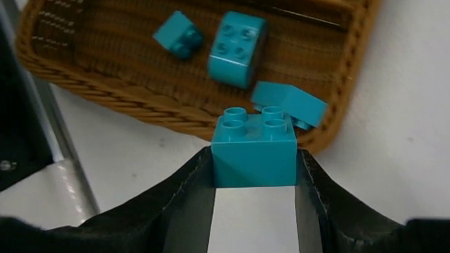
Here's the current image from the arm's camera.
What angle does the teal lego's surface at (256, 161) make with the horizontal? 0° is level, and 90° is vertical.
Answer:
28°
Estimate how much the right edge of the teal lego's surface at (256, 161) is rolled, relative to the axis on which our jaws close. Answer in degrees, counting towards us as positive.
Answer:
-1
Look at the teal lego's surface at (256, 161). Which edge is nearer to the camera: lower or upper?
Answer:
the upper edge
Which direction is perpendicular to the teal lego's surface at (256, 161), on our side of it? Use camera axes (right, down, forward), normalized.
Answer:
[-0.10, 0.34, -0.93]
